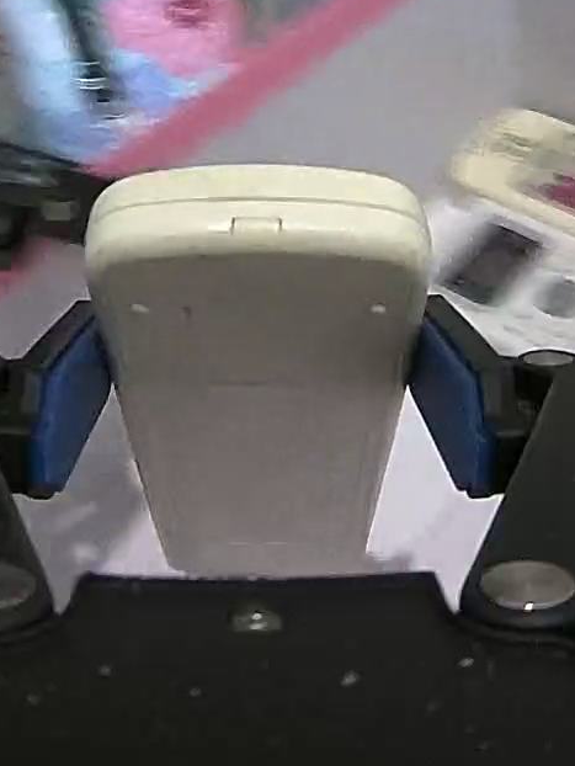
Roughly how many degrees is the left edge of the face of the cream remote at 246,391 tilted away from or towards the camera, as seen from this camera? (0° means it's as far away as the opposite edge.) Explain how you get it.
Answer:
Normal (right, down, forward): (0.00, 0.77, -0.64)
Result: 3° away from the camera
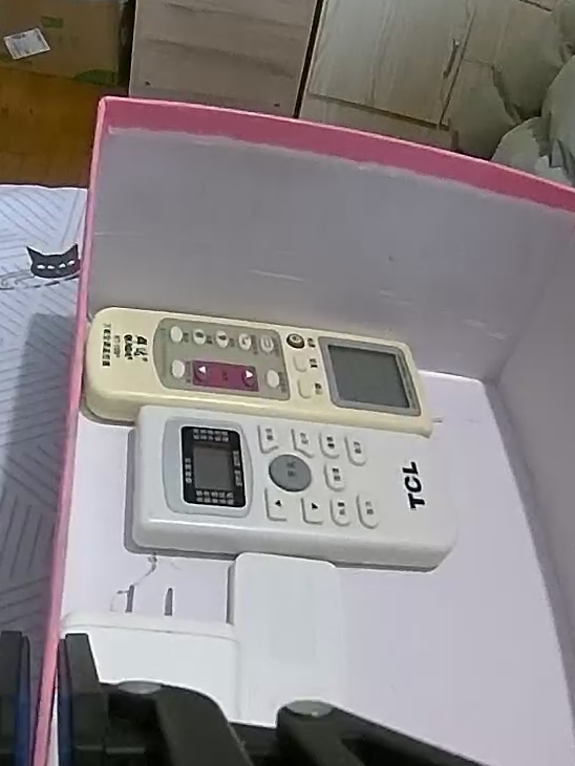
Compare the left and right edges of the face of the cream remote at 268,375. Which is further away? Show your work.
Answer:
Normal (right, down, forward): (0.29, -0.67, -0.69)
Result: the right edge
